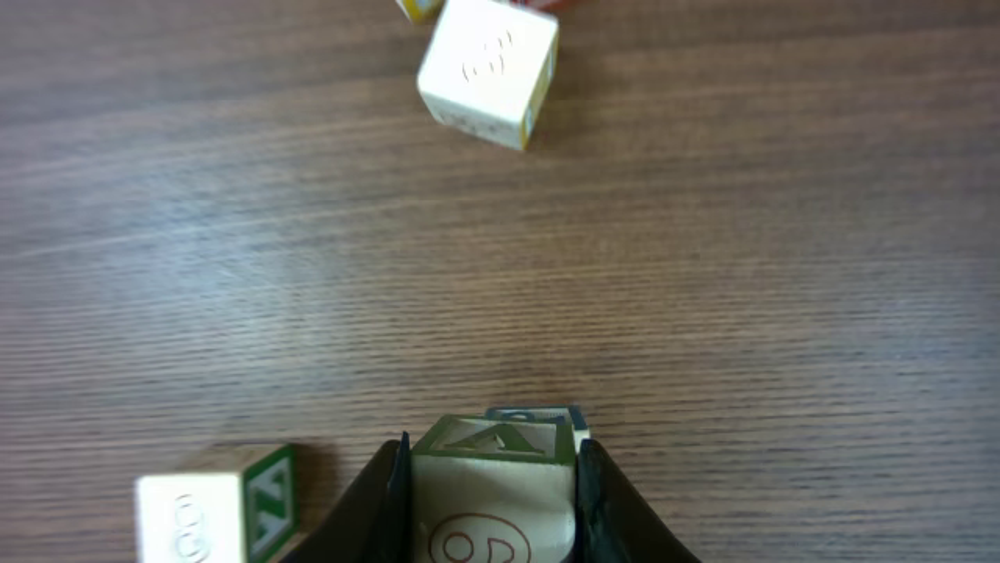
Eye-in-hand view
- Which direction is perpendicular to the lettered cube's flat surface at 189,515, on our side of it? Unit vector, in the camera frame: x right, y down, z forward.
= (-0.04, -0.03, -1.00)
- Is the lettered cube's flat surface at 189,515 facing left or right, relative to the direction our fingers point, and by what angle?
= 3 degrees left.
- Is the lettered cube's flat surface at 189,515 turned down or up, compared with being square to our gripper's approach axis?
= Up.
